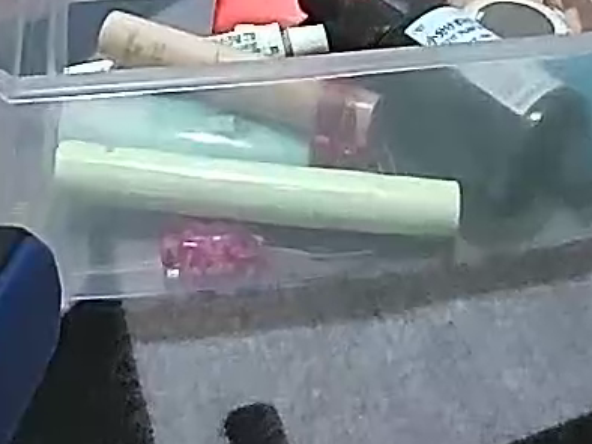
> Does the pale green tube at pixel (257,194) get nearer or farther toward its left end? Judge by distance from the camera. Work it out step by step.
Ends: left (54,166); right (462,214)
Axis, right to left (right, down, forward): x=-0.91, y=-0.09, z=-0.41
Result: nearer
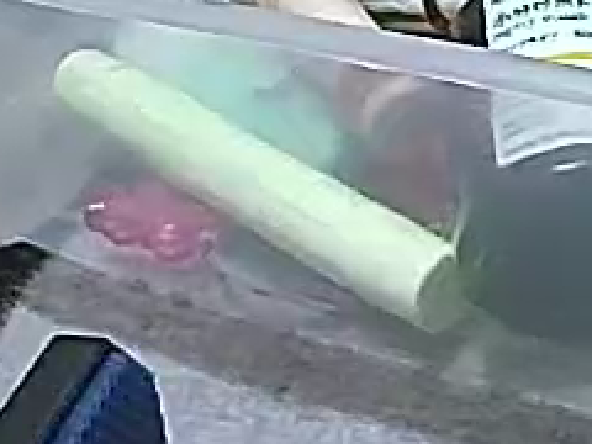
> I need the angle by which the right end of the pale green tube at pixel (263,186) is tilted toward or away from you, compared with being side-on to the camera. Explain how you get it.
Ends: right (468,307); left (62,60)
Axis, left to right (right, down, forward): x=0.85, y=0.51, z=-0.14
Result: 10 deg toward me
